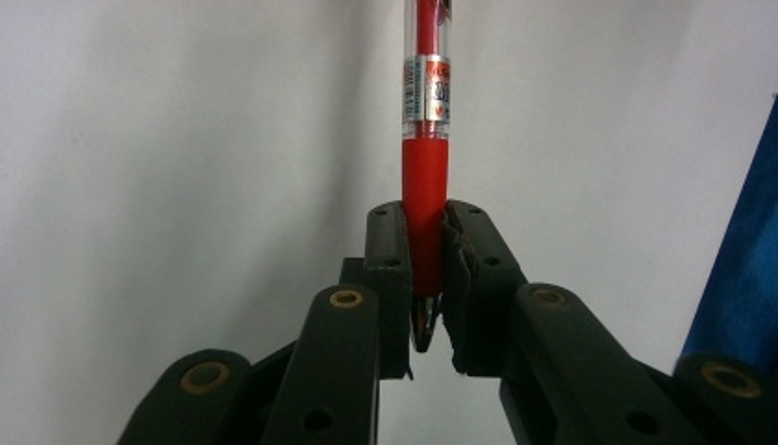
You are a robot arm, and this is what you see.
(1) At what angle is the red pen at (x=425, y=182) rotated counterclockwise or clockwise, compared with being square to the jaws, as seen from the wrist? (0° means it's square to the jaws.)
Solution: 0°
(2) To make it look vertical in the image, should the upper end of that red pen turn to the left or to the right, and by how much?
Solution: 0°
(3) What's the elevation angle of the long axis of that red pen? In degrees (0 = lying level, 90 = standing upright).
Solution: 4°
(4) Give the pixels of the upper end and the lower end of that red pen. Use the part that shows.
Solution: (x=427, y=0) and (x=424, y=351)
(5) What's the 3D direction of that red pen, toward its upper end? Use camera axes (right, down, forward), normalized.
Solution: (0.00, -0.99, -0.11)
